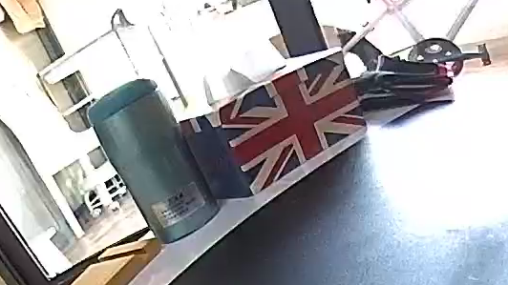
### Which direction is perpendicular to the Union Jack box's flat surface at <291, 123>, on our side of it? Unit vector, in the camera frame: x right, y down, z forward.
(0.57, -0.06, -0.82)

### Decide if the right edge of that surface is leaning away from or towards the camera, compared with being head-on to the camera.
away from the camera

